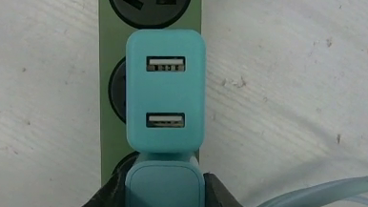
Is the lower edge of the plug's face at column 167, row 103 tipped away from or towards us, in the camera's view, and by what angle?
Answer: 4 degrees away.
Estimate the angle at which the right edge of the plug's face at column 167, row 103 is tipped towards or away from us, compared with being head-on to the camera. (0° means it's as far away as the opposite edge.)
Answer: 0 degrees.
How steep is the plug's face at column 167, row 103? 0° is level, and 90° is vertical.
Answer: 2 degrees.
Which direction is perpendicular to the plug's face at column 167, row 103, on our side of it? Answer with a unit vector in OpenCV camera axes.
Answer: x=0.05, y=0.08, z=-1.00
